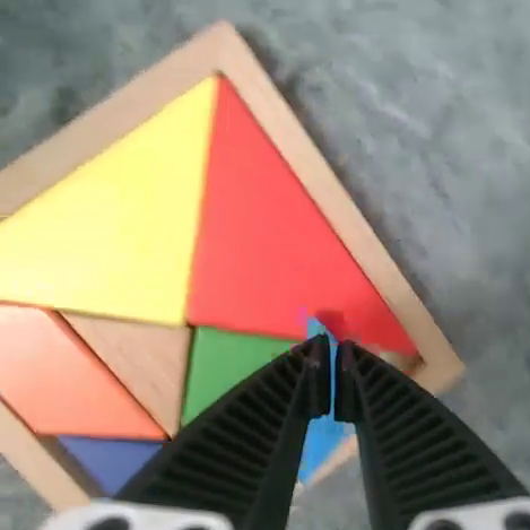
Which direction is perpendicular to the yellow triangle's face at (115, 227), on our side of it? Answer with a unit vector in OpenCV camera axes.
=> [-0.01, 0.06, -1.00]
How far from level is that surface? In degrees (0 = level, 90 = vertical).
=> 4 degrees.
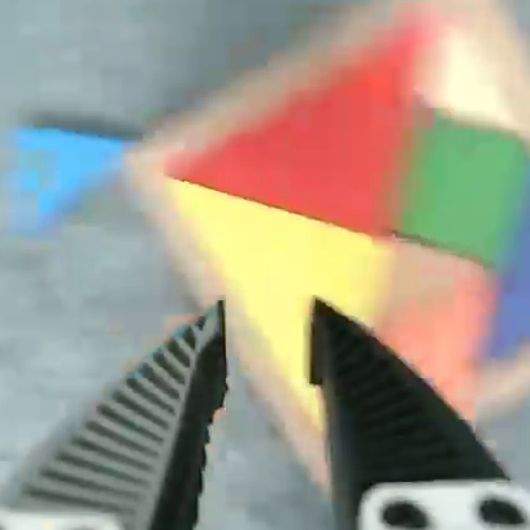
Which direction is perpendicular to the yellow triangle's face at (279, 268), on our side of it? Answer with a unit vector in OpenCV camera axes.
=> [-0.05, 0.22, -0.97]
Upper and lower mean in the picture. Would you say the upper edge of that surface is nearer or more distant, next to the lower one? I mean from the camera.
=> Nearer.
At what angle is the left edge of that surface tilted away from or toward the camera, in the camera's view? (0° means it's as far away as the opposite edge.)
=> 1 degree away from the camera.
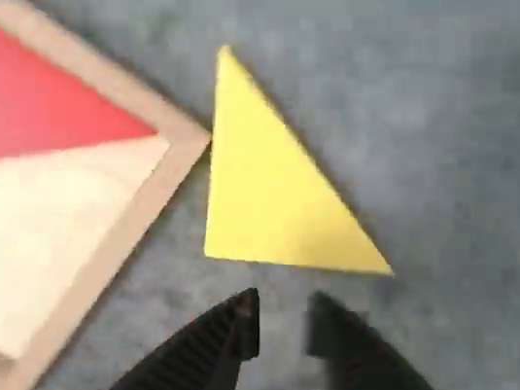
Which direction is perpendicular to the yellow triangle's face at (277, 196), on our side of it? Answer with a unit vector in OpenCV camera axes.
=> [0.09, 0.21, -0.97]
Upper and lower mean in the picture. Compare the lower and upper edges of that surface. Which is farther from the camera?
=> The lower edge.
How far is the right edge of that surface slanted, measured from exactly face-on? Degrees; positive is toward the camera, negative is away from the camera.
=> -8
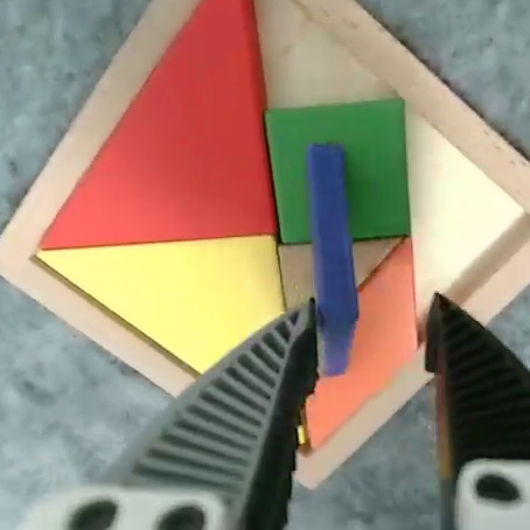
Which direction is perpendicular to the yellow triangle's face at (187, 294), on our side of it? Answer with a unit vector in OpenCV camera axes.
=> [-0.20, 0.36, -0.91]
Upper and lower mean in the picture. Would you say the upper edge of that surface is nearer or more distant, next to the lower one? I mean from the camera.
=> Nearer.
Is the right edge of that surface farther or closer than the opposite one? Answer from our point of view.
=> Closer.
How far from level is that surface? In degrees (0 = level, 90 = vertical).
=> 2 degrees.
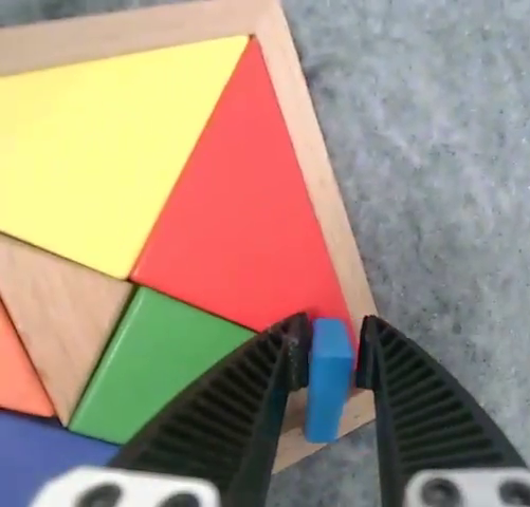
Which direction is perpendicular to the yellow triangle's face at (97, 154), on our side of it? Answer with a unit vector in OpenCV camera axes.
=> [0.28, -0.02, -0.96]
